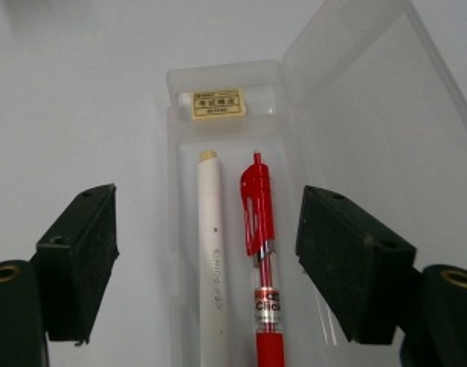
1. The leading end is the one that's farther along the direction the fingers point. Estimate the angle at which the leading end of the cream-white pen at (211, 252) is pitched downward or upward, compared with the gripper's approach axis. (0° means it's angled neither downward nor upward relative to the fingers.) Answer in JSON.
{"direction": "up", "degrees": 49}
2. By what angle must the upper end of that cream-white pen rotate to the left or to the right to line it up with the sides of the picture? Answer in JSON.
{"turn": "right", "degrees": 1}
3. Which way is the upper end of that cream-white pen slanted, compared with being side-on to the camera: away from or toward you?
Away.
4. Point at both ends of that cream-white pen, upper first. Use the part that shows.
(208, 150) and (214, 366)
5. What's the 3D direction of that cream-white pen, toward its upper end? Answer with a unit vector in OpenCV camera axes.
(-0.05, -0.92, 0.38)
